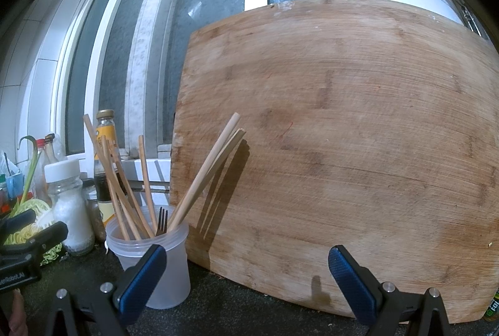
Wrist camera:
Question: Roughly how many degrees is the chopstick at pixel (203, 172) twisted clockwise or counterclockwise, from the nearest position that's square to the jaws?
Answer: 32° clockwise.

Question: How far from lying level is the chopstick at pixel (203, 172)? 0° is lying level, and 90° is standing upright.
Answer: 57°.

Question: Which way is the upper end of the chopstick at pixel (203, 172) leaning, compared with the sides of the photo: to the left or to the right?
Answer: To the right.

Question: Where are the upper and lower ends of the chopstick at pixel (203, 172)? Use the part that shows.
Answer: (239, 114) and (170, 232)

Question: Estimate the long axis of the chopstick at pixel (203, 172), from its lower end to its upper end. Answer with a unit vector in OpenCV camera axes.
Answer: [0.53, -0.85, -0.01]

